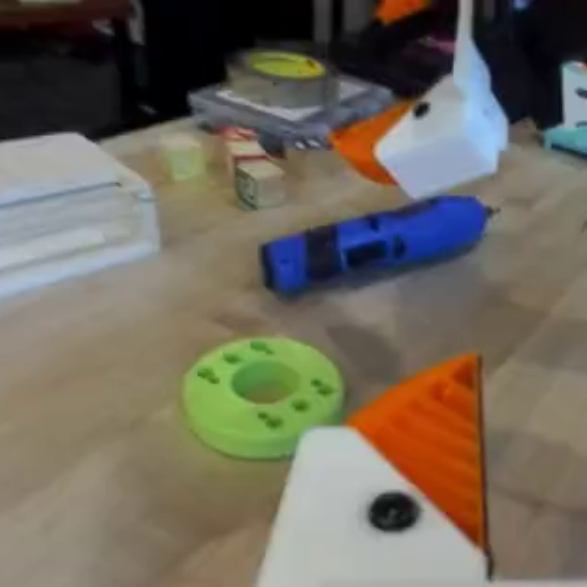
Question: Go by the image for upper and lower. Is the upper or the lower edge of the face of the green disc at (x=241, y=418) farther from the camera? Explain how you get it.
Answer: Normal (right, down, forward): (0.01, -0.83, -0.56)
Result: upper

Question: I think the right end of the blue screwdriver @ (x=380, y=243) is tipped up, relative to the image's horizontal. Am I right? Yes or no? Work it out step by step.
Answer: Ends: right (x=495, y=215); left (x=261, y=272)
Result: yes

